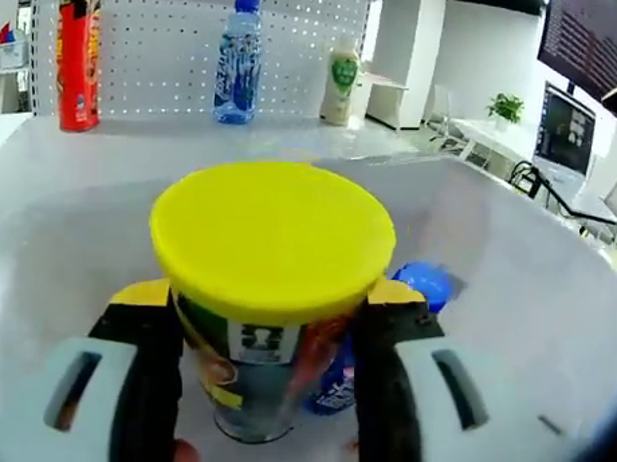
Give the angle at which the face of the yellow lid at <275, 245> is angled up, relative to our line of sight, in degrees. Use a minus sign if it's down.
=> 43
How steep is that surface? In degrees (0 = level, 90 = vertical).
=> 5 deg
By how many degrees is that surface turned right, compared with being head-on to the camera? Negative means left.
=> 9
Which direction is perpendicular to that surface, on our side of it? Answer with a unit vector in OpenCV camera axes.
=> [0.17, -0.72, -0.67]
